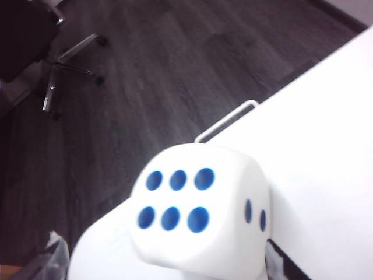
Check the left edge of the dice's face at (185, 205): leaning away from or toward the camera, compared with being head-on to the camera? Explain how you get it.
Normal (right, down, forward): [-0.47, -0.46, -0.75]
Result: Away from the camera
